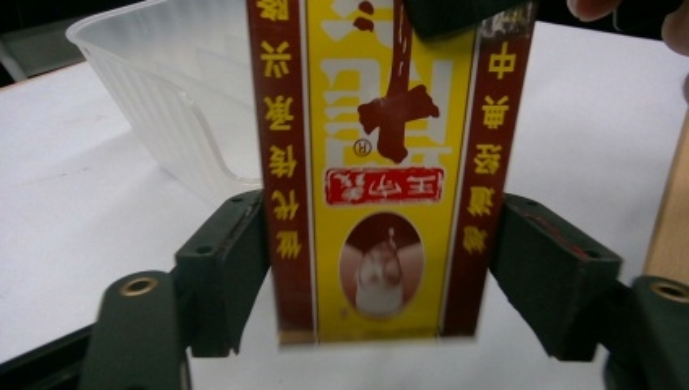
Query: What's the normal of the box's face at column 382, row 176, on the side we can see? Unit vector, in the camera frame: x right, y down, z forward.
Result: x=0.04, y=0.33, z=-0.94
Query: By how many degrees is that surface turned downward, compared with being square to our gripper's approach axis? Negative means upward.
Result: 2
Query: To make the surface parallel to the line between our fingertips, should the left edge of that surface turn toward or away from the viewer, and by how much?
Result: turn it away from the viewer by 2 deg
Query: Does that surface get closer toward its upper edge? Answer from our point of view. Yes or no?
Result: yes
